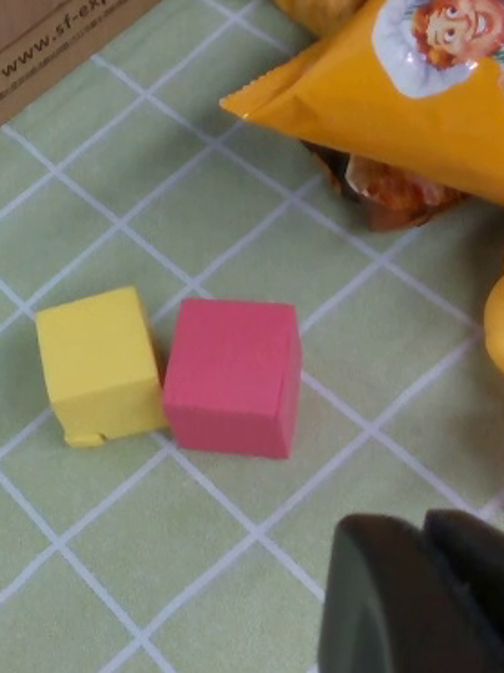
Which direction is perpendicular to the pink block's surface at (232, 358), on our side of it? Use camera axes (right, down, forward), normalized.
(-0.15, -0.46, -0.88)
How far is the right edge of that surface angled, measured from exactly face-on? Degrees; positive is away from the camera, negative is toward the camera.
-10
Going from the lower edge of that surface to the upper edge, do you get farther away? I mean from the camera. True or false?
True
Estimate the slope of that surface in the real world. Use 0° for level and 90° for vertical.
3 deg
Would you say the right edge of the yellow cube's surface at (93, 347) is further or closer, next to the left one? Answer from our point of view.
Closer
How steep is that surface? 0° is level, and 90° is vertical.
3 deg
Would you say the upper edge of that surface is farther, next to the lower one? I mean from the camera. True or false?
True
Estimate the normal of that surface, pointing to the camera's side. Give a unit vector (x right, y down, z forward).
(-0.11, -0.44, -0.89)
